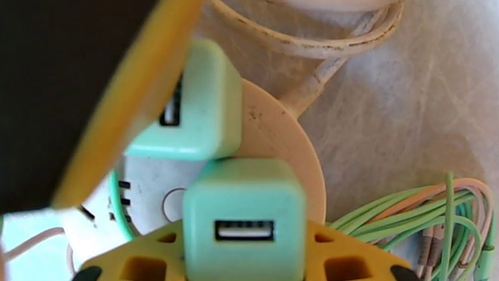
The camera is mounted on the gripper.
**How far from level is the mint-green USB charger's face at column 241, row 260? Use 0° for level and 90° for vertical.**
10°

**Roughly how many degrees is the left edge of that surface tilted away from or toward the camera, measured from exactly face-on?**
away by 2°

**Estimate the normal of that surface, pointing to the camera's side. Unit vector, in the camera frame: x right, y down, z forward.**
(0.00, 0.04, -1.00)

